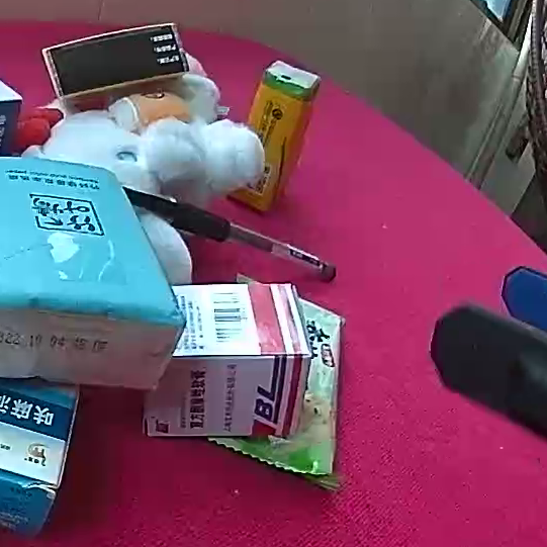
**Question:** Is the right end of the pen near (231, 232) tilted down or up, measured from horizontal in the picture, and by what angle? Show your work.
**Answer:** Ends: right (337, 271); left (122, 199)
Result: 19° down

